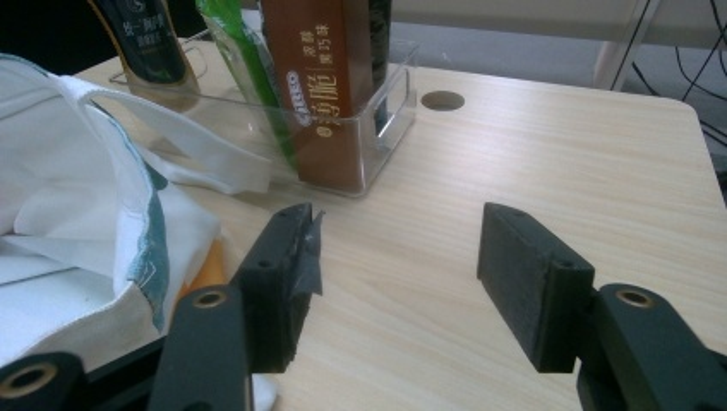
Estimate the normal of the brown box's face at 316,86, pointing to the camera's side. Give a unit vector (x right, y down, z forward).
x=-0.29, y=0.66, z=-0.69

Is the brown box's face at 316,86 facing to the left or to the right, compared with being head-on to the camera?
to the left

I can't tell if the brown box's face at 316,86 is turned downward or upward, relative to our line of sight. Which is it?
downward

